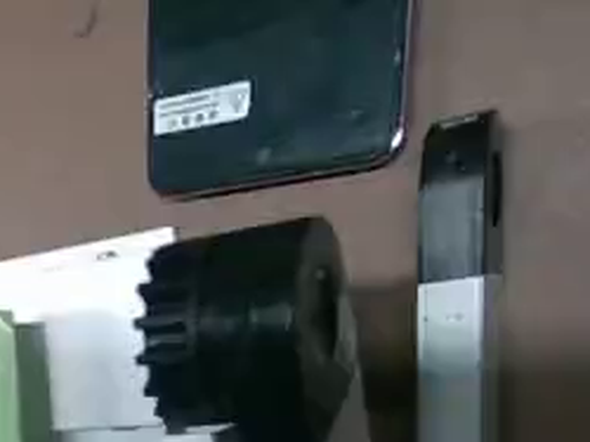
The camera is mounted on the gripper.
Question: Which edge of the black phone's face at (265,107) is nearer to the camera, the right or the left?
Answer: right

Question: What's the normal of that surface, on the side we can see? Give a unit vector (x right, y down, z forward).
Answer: [-0.30, -0.05, -0.95]

